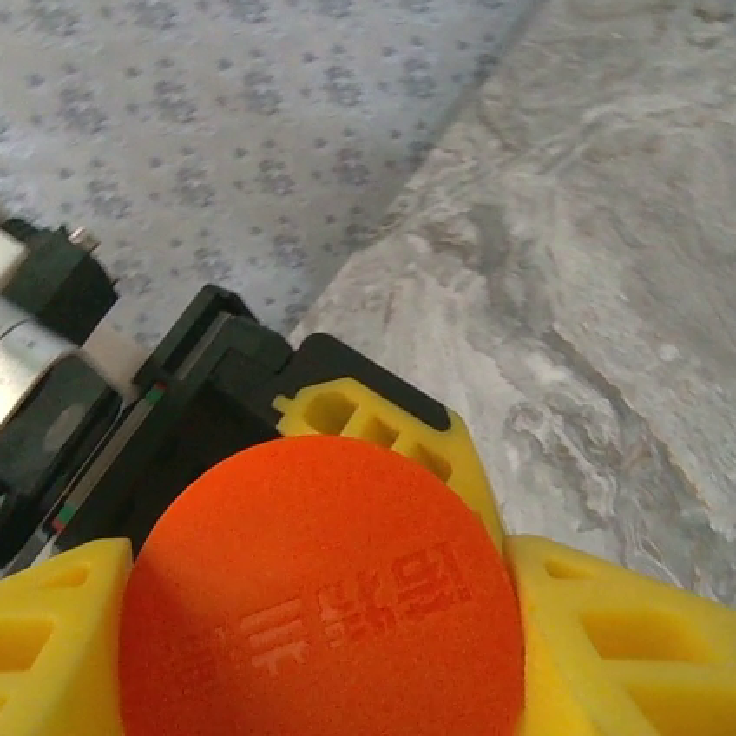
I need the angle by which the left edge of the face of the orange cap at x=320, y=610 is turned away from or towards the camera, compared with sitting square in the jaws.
5 deg away
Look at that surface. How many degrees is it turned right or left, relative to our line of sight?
5 deg left
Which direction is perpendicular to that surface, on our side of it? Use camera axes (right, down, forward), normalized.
(-0.02, -0.37, -0.93)
